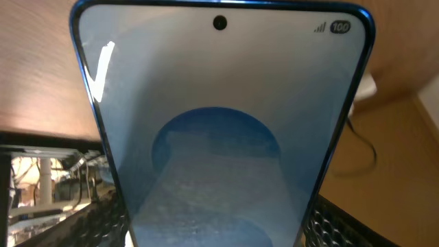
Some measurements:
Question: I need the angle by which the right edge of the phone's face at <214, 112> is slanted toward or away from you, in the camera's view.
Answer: Toward me by 5 deg

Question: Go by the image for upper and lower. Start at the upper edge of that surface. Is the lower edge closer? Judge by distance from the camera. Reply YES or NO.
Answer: NO

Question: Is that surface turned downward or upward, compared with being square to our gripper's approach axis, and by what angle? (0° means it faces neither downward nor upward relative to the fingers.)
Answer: Downward by 3 deg

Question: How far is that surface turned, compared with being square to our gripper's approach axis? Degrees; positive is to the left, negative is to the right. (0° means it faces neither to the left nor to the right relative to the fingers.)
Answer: 3

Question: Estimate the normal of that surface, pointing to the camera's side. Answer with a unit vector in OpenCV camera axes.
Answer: (-0.06, 0.49, -0.87)

